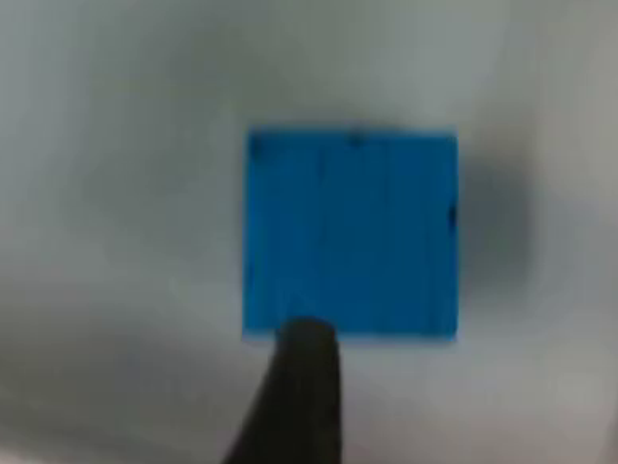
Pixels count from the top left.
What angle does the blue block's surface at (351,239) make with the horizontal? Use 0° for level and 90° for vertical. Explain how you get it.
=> Normal (right, down, forward): x=0.02, y=0.00, z=-1.00
Up: x=0.08, y=-0.07, z=-0.99
Result: 5°
